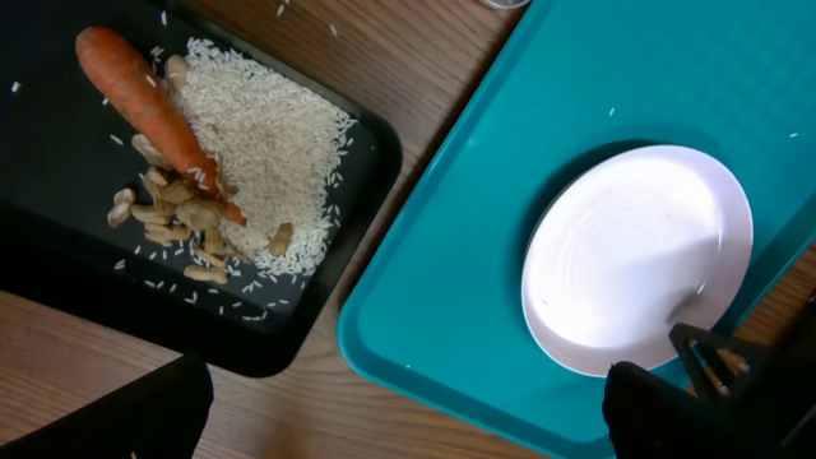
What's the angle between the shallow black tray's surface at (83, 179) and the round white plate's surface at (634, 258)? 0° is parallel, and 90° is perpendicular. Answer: 2 degrees.
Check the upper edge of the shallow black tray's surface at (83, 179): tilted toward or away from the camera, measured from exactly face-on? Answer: Toward.
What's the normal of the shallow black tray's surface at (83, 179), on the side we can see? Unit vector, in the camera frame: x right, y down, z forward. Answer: x=0.13, y=0.31, z=-0.94
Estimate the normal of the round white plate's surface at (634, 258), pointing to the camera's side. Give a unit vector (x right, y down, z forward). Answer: x=0.15, y=0.31, z=-0.94
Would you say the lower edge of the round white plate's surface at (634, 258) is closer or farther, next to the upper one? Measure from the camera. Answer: Farther.
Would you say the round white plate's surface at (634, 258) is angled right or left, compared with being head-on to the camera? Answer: Right.
